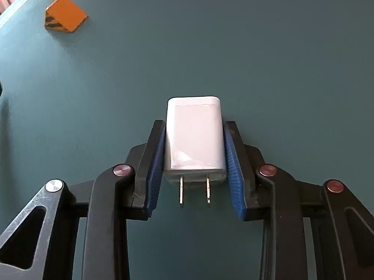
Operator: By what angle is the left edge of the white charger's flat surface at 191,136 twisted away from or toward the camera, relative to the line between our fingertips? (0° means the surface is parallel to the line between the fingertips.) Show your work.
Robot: Normal (right, down, forward): x=-0.11, y=-0.45, z=-0.89
Line between the fingertips: x=1.00, y=0.01, z=-0.02
Result: Away by 5°
